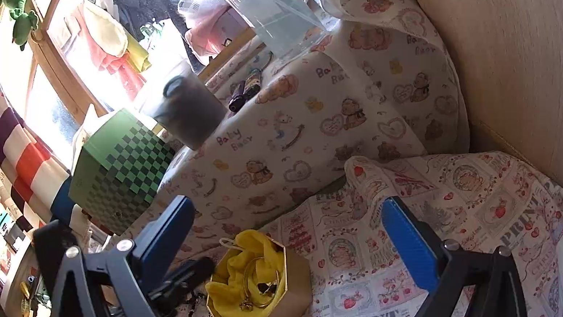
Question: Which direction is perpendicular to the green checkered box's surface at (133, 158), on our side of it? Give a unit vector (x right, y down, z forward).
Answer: [0.78, -0.54, -0.33]

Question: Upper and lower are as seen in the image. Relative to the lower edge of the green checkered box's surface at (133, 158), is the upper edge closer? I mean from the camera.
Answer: no

